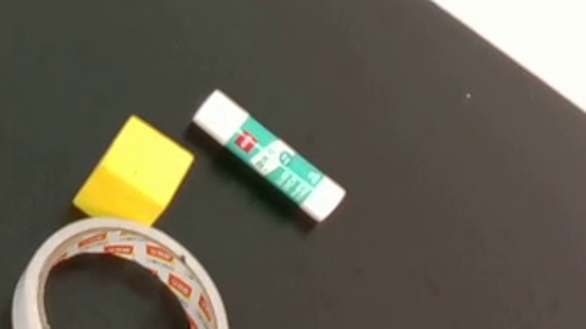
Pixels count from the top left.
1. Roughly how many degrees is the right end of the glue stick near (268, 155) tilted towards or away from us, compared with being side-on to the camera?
2° away from us
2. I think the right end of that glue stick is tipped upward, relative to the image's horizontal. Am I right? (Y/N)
N
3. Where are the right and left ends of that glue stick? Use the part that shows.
(335, 208) and (204, 103)
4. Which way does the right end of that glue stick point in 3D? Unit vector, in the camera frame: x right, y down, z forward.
x=0.77, y=0.64, z=0.06
